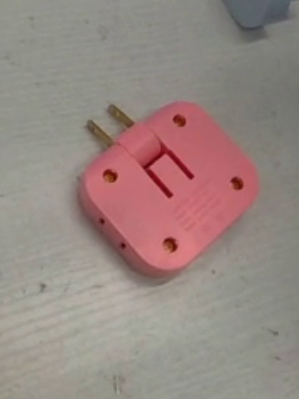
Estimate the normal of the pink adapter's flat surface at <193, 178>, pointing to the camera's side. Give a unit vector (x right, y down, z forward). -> x=0.23, y=-0.31, z=-0.92
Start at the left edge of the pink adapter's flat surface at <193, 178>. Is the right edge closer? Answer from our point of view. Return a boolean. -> false
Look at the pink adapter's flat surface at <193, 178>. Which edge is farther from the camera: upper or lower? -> upper
